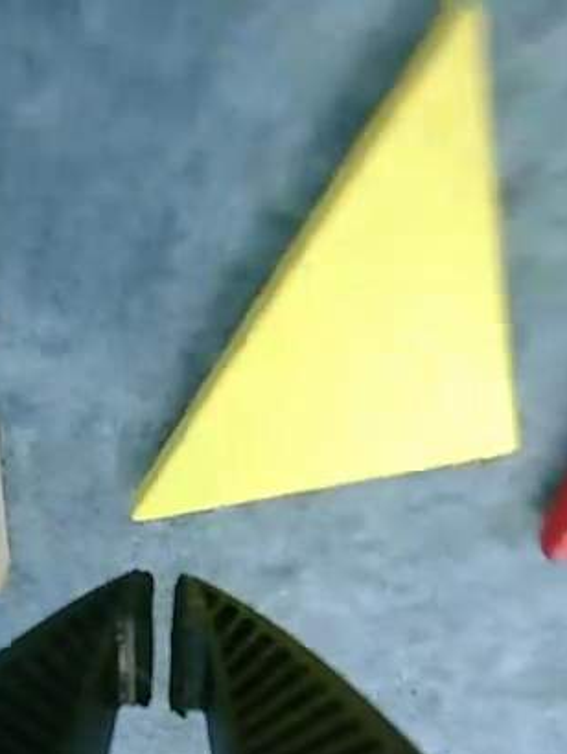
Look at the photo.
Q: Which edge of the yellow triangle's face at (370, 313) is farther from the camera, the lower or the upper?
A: The lower edge.
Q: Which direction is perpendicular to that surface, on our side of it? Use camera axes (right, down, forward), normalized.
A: x=0.02, y=0.52, z=-0.85
